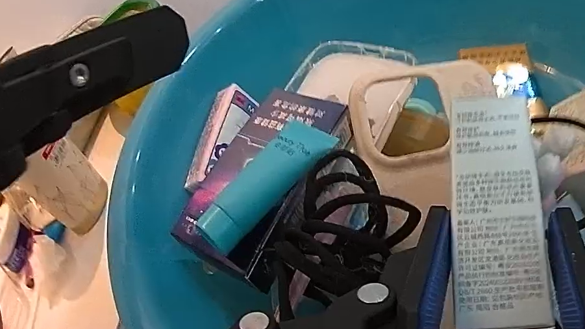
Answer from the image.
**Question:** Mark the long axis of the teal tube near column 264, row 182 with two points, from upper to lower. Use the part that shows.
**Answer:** column 323, row 123 and column 209, row 243

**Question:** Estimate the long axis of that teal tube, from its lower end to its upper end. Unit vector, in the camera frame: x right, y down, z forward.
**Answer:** x=0.64, y=-0.63, z=0.43

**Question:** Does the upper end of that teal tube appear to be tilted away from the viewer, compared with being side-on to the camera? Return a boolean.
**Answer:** True

